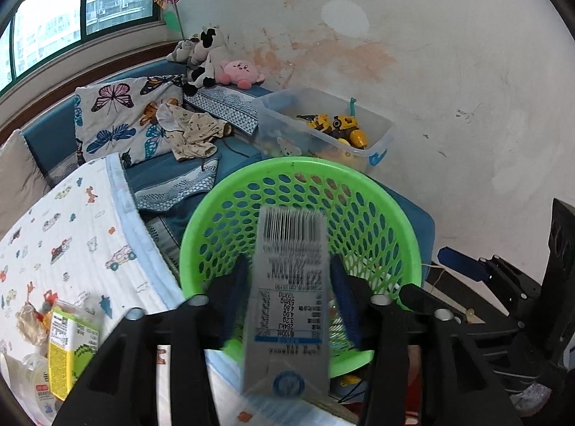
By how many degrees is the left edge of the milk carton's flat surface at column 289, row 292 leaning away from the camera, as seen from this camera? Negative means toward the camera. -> -5
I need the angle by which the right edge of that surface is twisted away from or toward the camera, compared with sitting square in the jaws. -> away by 3 degrees
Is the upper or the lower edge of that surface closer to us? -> lower
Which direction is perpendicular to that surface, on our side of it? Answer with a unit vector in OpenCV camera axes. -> (0.08, -0.55, -0.83)
